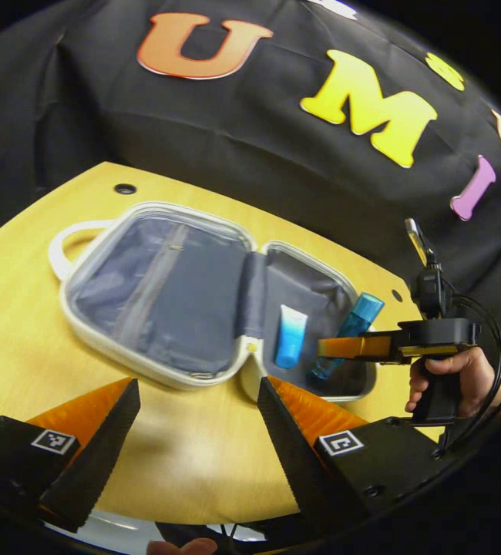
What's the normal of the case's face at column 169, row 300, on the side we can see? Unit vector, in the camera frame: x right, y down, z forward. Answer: (0.50, -0.61, -0.61)
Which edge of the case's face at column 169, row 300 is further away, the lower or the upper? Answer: the upper edge
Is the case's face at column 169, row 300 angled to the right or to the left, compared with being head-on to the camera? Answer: to the right
